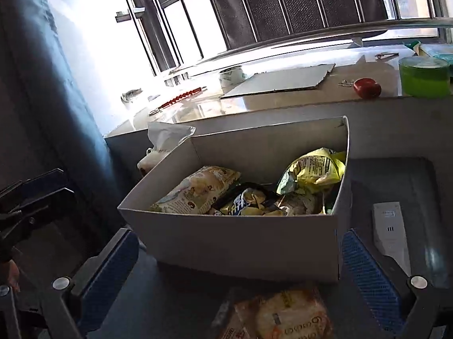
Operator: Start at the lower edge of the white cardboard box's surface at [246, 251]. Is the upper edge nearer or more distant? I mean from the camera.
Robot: nearer
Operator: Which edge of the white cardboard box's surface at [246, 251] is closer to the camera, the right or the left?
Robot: the right edge
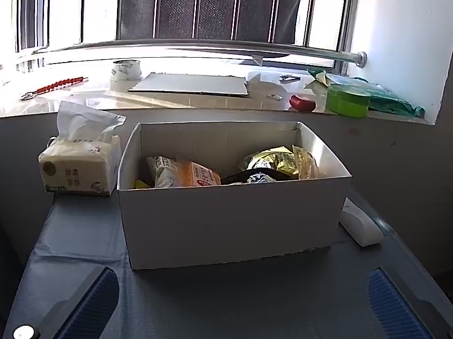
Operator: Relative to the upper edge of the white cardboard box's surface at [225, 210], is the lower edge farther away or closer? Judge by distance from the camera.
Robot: farther away
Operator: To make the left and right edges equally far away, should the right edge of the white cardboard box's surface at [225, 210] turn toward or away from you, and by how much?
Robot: turn it 15 degrees toward me
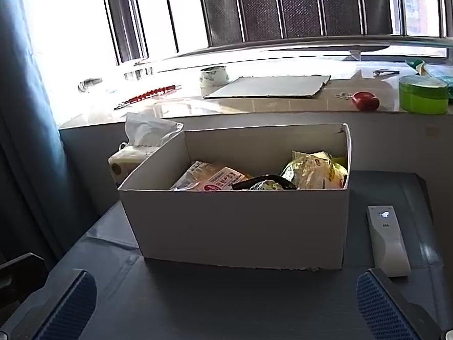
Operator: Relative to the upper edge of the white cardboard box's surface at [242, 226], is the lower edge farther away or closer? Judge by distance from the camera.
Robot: farther away
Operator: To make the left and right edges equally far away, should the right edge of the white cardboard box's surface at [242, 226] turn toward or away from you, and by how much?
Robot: turn it 15 degrees away from me
